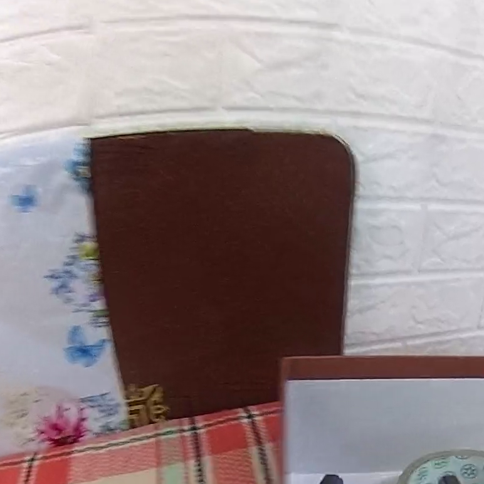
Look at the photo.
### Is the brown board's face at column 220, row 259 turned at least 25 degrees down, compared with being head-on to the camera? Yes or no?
No

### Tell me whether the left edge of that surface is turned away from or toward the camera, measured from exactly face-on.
Toward

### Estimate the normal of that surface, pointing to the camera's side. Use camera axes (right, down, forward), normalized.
x=0.20, y=0.23, z=-0.95

